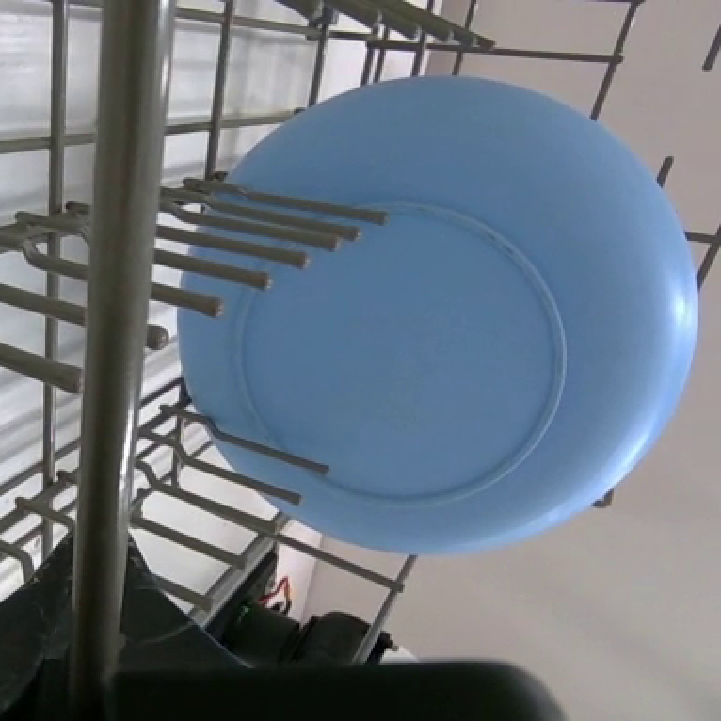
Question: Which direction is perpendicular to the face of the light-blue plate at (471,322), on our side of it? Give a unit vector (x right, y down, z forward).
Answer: (-0.10, 0.22, -0.97)

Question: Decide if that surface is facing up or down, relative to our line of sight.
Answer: down

